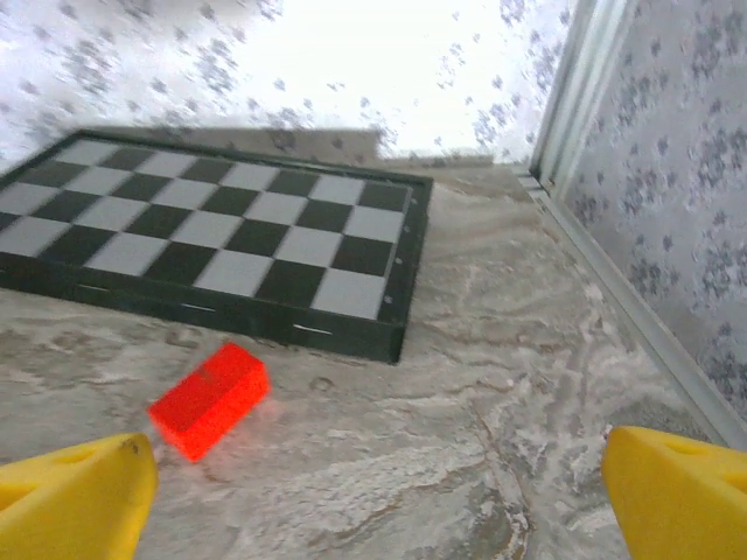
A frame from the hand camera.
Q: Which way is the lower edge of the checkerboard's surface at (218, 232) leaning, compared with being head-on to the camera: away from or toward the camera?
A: toward
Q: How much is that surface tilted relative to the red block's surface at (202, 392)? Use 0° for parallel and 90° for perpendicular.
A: 1°
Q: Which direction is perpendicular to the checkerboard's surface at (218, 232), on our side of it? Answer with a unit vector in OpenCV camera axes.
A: (0.05, -0.73, -0.68)
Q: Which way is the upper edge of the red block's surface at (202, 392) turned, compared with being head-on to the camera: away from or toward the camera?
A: away
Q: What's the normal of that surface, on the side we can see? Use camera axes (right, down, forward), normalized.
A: (0.05, -0.72, -0.69)
